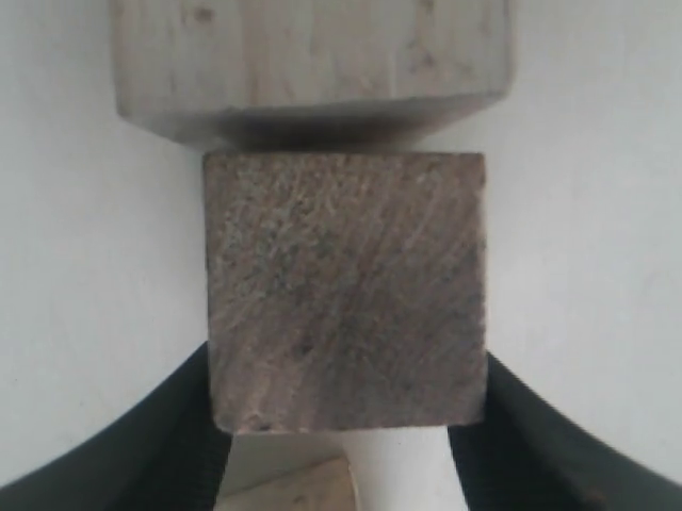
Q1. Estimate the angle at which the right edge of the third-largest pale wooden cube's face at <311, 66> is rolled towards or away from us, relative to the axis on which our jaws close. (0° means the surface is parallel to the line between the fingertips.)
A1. Away by 4 degrees

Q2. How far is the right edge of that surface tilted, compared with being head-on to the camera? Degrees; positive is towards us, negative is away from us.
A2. -2

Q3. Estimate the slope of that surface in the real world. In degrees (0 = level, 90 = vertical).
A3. 2 degrees

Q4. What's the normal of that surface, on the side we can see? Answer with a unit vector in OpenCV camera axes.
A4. x=0.08, y=0.17, z=-0.98

